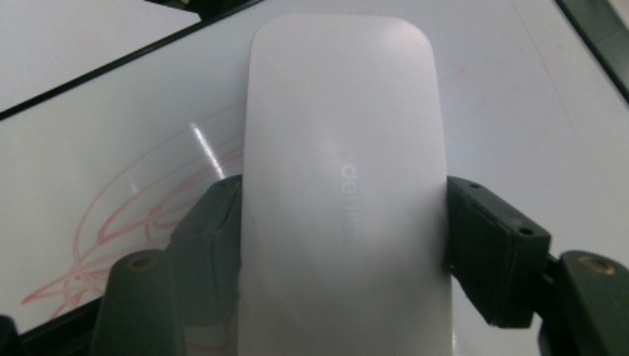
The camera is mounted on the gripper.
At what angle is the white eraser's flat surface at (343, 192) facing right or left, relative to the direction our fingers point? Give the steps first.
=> Normal (right, down, forward): [0.04, -0.20, -0.98]
Fingers: [-0.01, -0.31, 0.95]
Result: right by 2 deg
